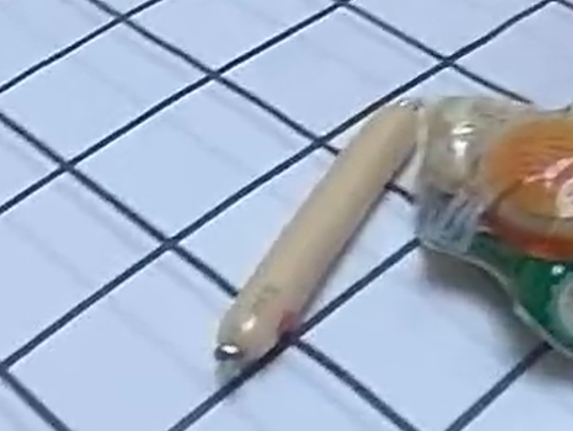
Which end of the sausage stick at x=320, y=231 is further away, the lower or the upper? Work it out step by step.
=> Ends: lower x=228, y=367; upper x=414, y=98
Axis, upper to lower (right, down, forward): (-0.45, 0.63, -0.63)
Result: The upper end.
